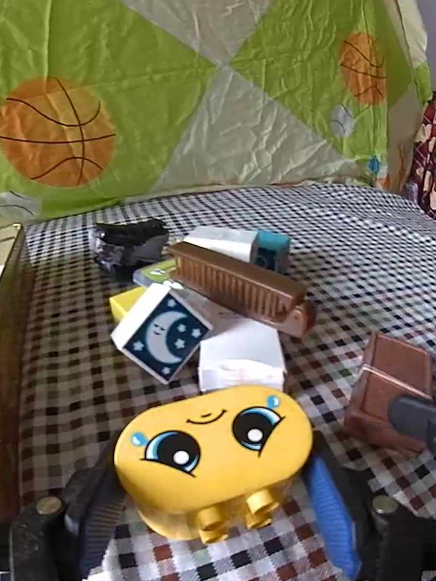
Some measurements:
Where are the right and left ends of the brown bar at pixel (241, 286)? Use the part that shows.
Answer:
(315, 320) and (166, 255)
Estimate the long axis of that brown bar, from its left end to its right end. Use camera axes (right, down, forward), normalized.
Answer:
x=0.75, y=0.35, z=-0.56
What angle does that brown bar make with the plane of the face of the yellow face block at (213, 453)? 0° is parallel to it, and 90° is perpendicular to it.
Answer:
2°
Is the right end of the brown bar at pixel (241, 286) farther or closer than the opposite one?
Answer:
Closer
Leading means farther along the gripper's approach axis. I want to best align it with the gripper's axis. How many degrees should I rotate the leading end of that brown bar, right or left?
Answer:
Turn it right by 51°
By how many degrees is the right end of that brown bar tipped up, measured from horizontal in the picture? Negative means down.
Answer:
-24
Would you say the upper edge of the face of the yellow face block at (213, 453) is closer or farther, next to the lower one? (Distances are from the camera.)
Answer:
Farther
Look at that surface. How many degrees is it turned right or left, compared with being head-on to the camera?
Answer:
0°
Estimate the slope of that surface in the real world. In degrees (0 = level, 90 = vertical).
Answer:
5°
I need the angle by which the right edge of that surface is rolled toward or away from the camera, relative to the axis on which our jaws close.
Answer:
Toward by 1°
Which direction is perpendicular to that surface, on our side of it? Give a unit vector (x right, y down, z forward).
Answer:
x=0.00, y=-0.83, z=-0.56
